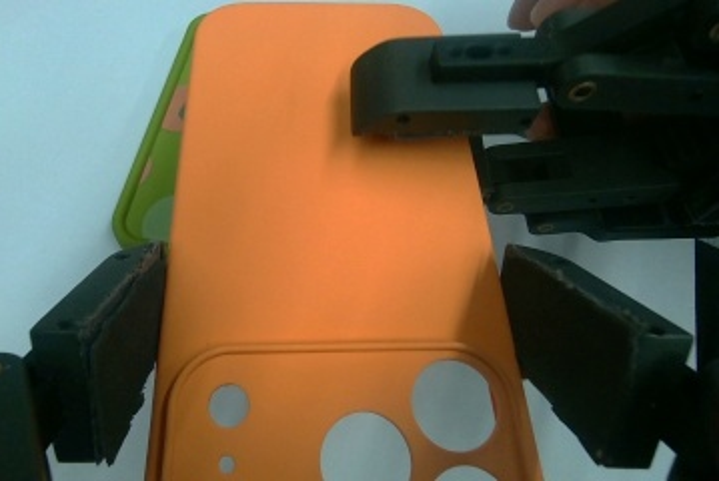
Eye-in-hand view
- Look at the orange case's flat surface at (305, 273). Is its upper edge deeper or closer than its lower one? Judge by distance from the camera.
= Deeper.
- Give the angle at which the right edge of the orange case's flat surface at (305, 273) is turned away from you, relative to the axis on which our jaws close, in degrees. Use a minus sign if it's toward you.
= 1
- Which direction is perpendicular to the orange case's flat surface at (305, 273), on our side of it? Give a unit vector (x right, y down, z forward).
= (0.15, -0.42, -0.90)
